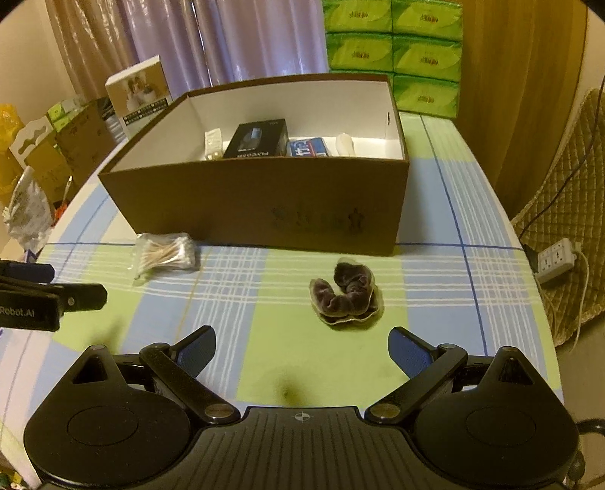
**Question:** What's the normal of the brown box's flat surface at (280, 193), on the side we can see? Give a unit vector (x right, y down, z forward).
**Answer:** (-0.18, 0.78, -0.60)

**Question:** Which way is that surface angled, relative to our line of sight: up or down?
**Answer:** down

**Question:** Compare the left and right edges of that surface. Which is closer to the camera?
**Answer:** right

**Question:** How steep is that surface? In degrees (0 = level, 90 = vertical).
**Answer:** 89 degrees

